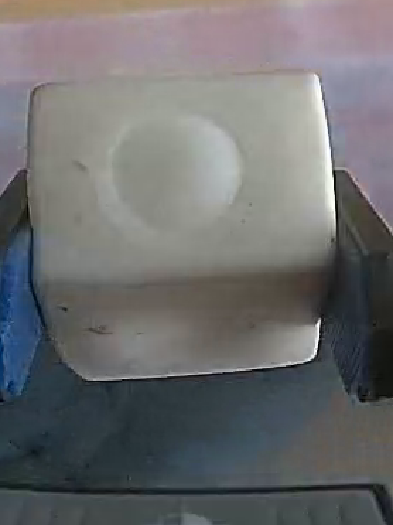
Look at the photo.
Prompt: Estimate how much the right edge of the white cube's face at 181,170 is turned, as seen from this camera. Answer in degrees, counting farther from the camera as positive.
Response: -1

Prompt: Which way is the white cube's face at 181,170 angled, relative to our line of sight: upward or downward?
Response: upward

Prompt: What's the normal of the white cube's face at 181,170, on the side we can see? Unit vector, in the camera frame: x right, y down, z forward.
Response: (-0.01, -0.29, -0.96)

